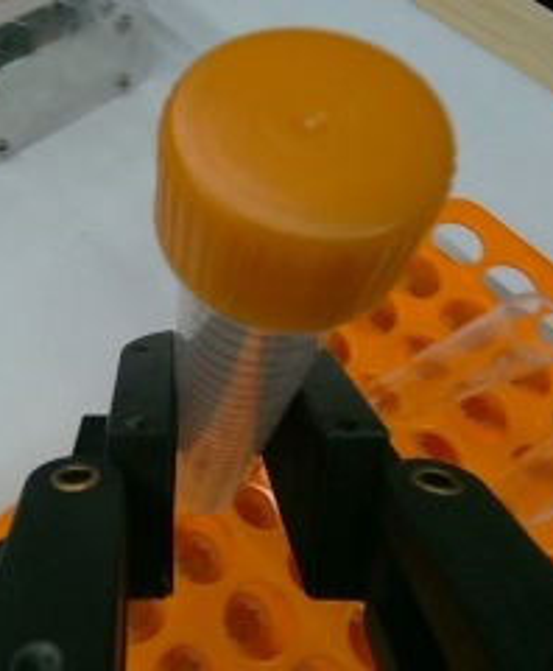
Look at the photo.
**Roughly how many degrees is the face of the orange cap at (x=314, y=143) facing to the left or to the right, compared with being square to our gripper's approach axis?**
2 degrees left

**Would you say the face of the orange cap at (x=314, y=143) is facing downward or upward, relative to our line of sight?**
Up

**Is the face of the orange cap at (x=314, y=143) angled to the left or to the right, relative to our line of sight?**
Right

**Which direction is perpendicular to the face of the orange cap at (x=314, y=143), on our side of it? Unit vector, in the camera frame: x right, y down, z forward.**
x=0.16, y=-0.39, z=-0.91

